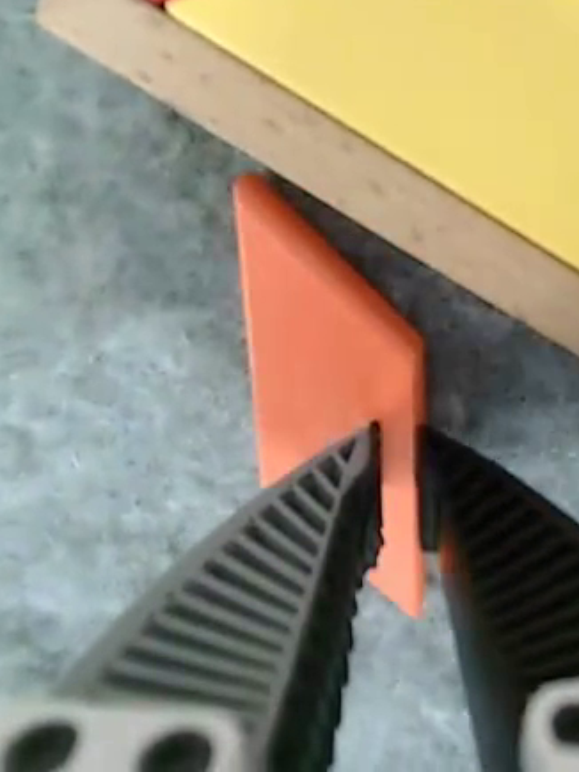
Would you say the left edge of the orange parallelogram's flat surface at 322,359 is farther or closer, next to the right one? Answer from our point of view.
Farther
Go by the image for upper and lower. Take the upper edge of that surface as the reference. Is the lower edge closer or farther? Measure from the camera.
Farther
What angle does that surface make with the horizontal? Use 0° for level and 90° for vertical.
18 degrees
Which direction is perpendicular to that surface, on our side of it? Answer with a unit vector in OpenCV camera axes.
[-0.55, 0.47, -0.69]
